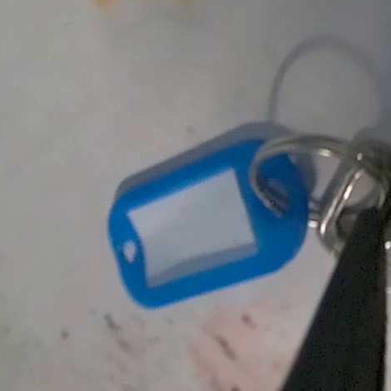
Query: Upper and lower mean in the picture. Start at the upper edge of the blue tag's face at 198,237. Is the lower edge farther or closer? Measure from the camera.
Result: farther
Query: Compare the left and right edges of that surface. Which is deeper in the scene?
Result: left
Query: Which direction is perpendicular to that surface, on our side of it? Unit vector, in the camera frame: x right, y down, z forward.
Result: x=-0.55, y=0.52, z=-0.65
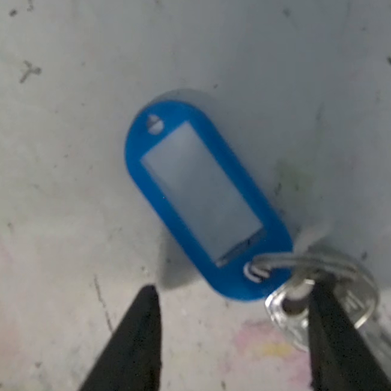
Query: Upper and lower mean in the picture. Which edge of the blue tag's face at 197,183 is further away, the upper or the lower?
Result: lower
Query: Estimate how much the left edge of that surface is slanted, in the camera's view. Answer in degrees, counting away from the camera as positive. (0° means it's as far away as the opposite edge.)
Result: 10
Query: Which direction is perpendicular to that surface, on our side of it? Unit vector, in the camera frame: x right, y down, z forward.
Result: x=-0.16, y=0.50, z=-0.85
